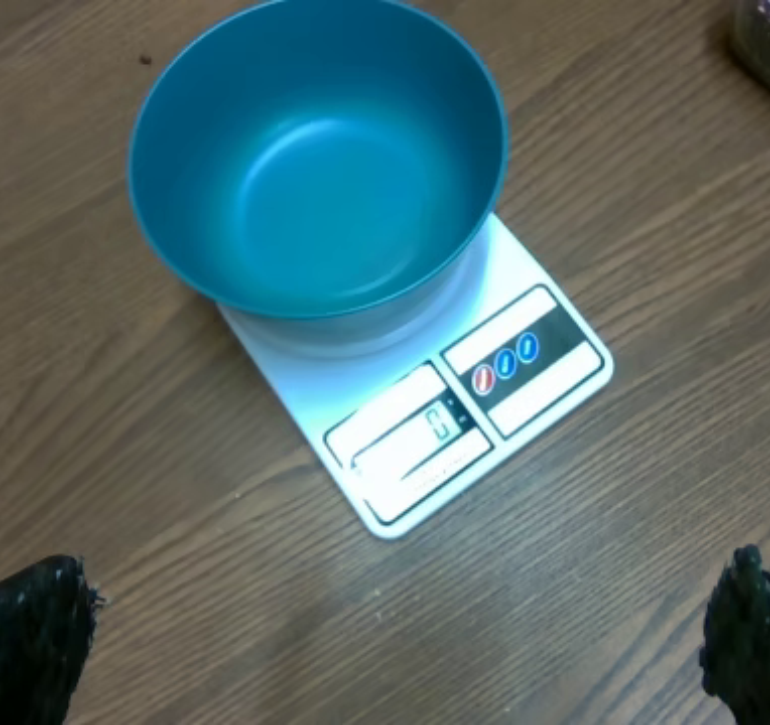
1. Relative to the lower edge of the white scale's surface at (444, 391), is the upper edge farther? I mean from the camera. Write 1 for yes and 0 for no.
1
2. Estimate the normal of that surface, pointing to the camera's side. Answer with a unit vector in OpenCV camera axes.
(-0.02, -0.23, -0.97)
